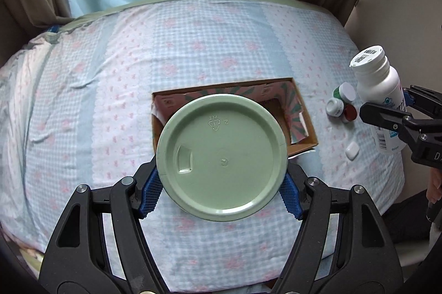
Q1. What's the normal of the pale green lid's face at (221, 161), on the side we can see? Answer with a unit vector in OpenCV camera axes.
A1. [0.05, 0.01, -1.00]

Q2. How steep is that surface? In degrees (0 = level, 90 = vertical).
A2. 10°.

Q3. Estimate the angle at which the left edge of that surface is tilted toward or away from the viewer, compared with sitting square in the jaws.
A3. 2° toward.

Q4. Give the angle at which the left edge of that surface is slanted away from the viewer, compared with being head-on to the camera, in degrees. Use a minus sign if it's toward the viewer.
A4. -3

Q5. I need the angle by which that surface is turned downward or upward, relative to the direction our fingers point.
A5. 29° up.

